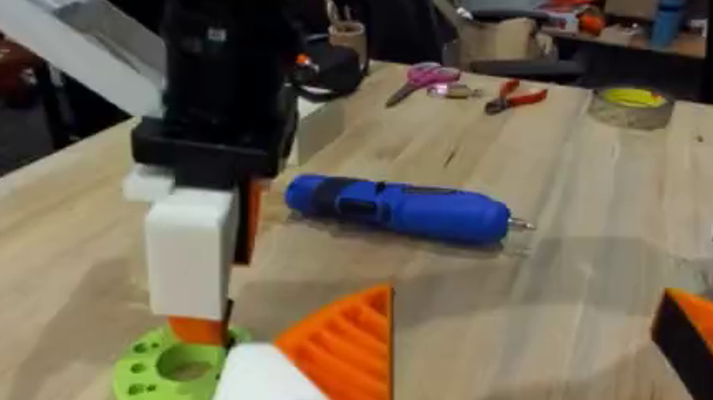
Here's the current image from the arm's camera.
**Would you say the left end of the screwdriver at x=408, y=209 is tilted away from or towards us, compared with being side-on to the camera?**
Away from us.

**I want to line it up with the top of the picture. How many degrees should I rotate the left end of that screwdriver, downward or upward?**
Turn it 8° downward.

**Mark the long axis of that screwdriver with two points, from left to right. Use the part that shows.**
x=285, y=192 and x=533, y=227

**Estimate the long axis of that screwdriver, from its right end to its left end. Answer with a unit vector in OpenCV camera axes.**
(-0.93, -0.13, 0.34)

